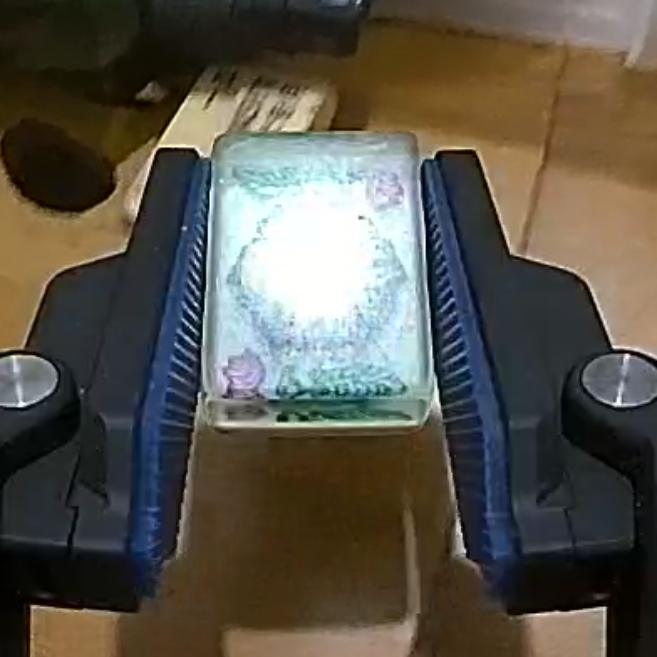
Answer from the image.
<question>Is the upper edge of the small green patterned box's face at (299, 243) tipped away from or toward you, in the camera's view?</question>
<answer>Away.</answer>
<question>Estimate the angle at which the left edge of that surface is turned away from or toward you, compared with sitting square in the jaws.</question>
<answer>Away by 10 degrees.</answer>
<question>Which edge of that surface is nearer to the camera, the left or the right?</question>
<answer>Right.</answer>
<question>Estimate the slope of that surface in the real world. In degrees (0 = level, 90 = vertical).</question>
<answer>11 degrees.</answer>
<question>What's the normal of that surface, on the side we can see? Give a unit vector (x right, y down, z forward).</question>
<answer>x=-0.15, y=-0.32, z=-0.94</answer>
